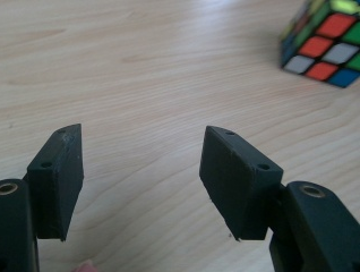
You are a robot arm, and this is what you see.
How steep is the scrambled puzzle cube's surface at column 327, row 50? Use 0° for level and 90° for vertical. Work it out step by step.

Normal (right, down, forward): (-0.21, 0.77, -0.60)
Up: (0.27, -0.53, -0.80)
Result: 89 degrees

